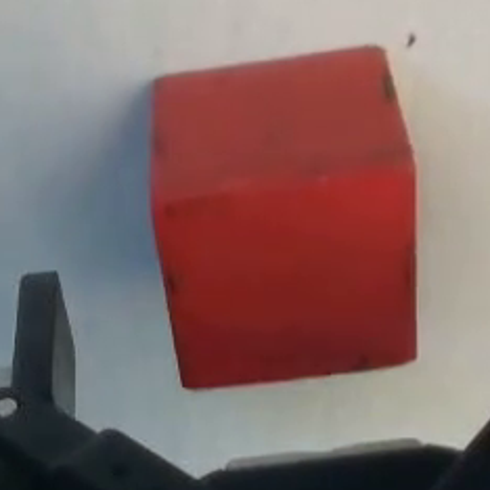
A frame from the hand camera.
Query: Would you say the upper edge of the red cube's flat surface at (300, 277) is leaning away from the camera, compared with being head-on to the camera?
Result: No.
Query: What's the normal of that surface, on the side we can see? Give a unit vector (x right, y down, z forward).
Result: (0.02, 0.58, -0.81)
